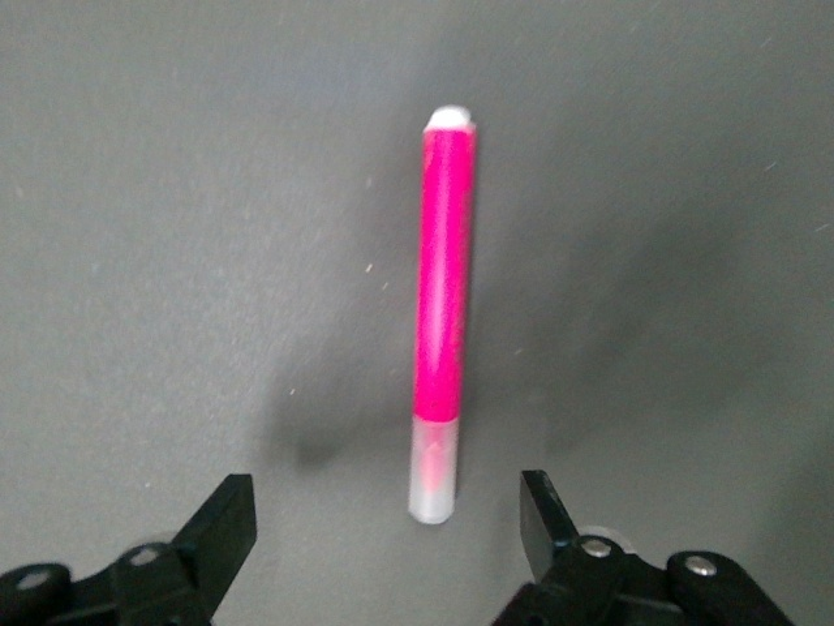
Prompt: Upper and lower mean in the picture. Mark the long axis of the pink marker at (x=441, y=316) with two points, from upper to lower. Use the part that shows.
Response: (x=453, y=107) and (x=430, y=523)

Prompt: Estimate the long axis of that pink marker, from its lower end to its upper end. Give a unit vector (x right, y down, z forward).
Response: (0.04, -0.98, -0.19)

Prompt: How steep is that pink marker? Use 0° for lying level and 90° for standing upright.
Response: 4 degrees.

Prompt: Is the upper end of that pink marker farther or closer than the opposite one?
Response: Closer.

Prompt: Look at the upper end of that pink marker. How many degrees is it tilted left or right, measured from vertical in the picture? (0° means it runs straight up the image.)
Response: Right by 3 degrees.

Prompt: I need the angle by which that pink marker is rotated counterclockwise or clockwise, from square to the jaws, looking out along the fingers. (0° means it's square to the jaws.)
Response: Clockwise by 4 degrees.

